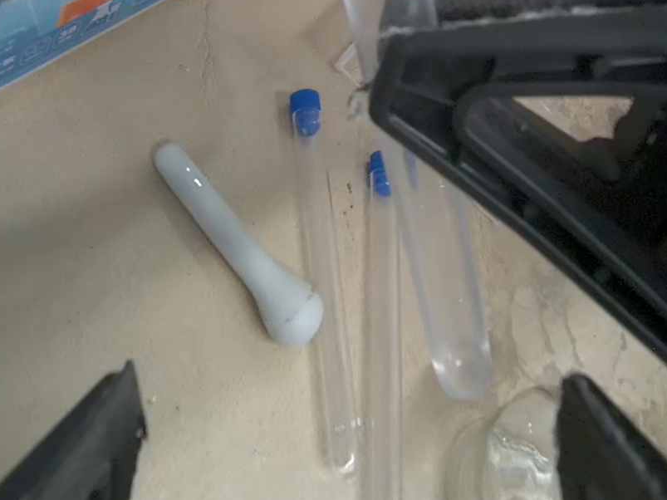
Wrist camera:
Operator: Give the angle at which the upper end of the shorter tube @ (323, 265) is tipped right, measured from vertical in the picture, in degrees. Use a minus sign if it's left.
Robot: -7
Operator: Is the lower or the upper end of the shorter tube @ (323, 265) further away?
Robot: Upper.
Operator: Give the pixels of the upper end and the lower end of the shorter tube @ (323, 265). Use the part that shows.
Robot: (299, 90) and (349, 473)
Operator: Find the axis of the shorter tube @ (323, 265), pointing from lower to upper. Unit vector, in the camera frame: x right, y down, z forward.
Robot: [-0.15, -0.96, 0.23]
